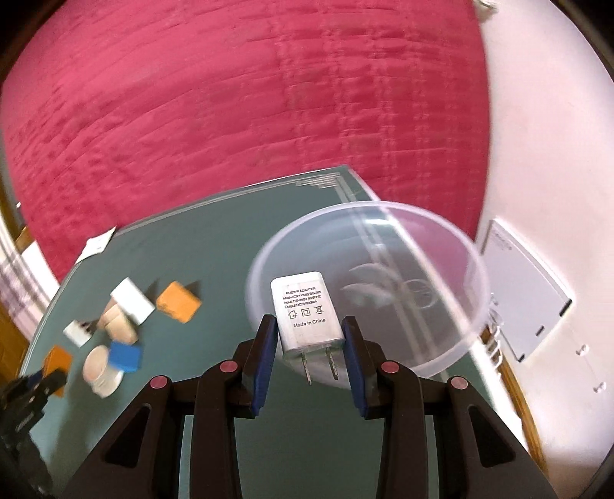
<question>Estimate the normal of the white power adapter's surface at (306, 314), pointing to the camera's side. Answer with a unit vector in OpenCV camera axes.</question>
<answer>(-0.07, -0.70, -0.71)</answer>
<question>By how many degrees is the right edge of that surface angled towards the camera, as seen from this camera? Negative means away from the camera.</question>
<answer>5</answer>
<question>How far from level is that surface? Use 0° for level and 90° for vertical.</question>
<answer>9°.</answer>
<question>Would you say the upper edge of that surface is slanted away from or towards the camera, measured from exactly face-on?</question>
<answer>Away from the camera.</answer>
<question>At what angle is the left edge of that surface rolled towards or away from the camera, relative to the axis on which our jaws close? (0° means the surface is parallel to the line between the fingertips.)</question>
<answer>Away from the camera by 4°.</answer>
